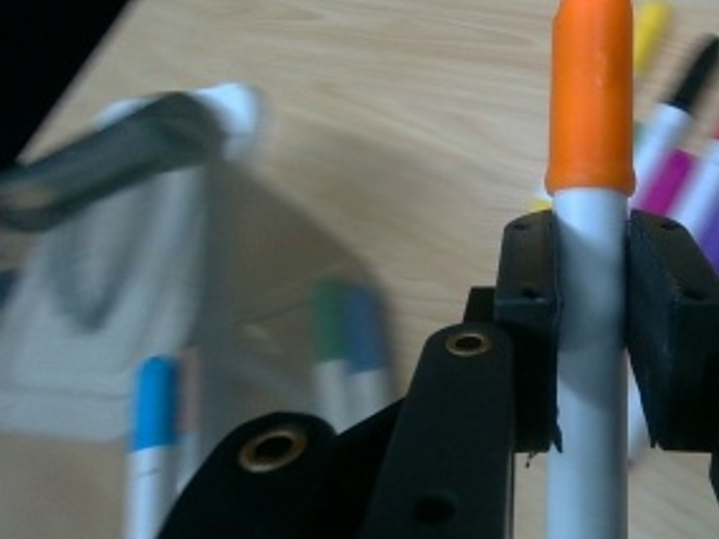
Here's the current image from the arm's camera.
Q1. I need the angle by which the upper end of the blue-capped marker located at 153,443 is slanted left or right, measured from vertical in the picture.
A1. 3° right.

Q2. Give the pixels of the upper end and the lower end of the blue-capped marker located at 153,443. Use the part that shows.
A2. 157,357 and 148,536

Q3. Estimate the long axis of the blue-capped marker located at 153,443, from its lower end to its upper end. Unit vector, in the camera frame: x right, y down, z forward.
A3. [-0.09, -0.93, 0.36]

